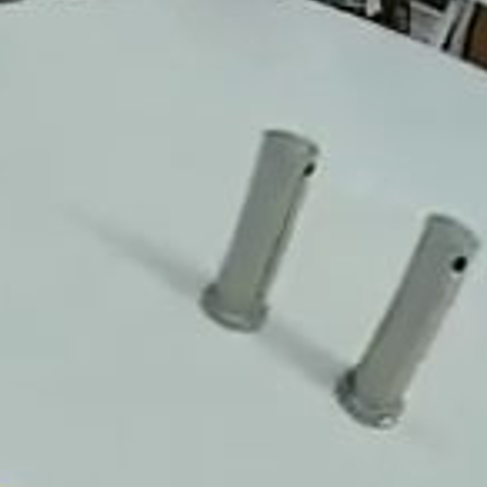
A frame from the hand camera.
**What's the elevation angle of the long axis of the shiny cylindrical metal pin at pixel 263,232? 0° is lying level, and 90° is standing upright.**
88°.

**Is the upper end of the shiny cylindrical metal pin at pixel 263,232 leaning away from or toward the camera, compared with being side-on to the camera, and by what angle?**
24° toward the camera.

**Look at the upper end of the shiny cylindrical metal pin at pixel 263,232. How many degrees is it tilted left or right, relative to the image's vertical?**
19° right.

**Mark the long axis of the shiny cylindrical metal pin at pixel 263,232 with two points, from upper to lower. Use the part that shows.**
293,134 and 226,327

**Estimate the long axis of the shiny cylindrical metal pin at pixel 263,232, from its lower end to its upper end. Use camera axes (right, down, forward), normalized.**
[0.32, -0.85, -0.42]

